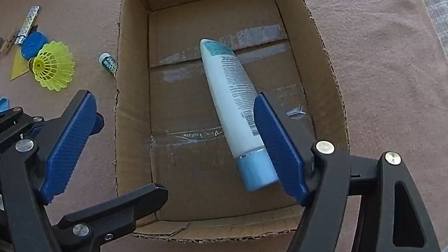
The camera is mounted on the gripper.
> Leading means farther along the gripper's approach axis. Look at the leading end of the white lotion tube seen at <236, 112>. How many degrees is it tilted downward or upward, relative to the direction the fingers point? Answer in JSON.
{"direction": "up", "degrees": 32}
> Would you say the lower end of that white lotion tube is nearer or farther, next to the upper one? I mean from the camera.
Nearer
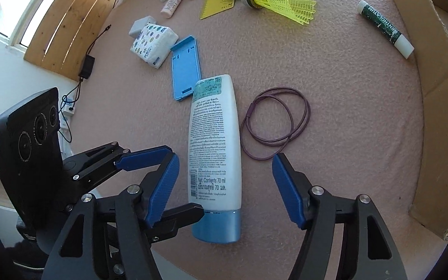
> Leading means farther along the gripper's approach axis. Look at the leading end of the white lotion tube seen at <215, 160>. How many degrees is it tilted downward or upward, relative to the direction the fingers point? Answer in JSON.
{"direction": "up", "degrees": 55}
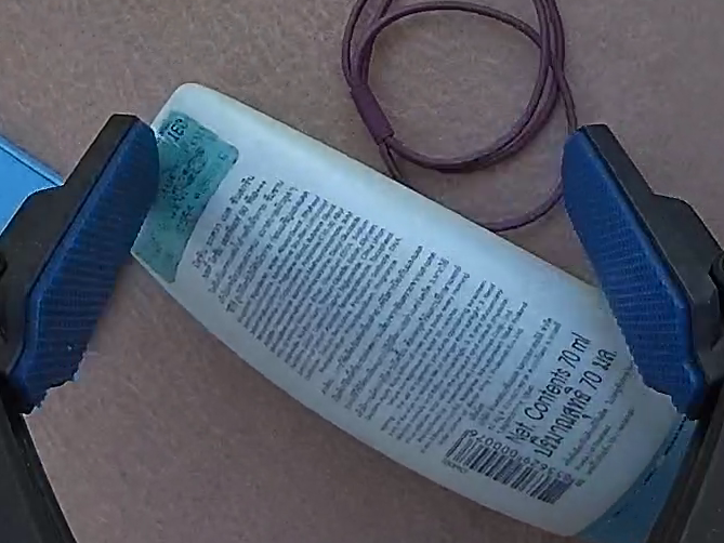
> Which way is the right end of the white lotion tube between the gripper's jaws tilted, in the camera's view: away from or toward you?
Toward
